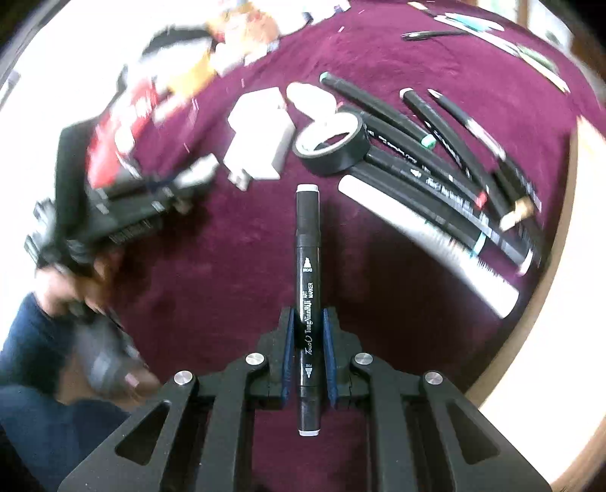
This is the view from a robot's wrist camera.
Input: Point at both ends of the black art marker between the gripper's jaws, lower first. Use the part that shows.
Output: <310, 436> and <306, 184>
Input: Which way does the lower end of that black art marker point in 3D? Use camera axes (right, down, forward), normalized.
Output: [0.02, 0.98, -0.17]
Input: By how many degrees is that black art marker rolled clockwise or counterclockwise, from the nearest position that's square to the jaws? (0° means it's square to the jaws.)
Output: Counterclockwise by 1 degree.
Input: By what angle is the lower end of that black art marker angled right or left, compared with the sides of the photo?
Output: Right by 1 degree.
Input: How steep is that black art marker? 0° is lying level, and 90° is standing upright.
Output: 8 degrees.
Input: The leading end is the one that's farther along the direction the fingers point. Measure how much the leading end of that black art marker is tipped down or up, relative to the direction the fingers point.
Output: Up by 68 degrees.
